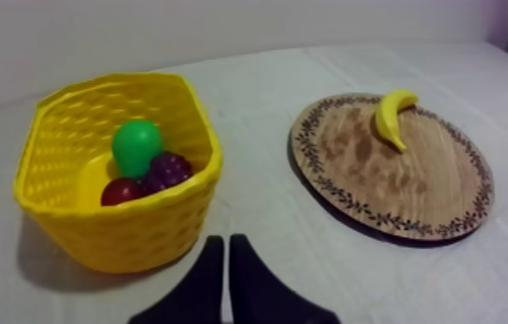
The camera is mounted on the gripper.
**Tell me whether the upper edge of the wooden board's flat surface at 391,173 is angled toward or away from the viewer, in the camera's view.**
away

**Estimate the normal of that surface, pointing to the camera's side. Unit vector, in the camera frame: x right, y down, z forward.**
x=-0.02, y=-0.77, z=-0.63

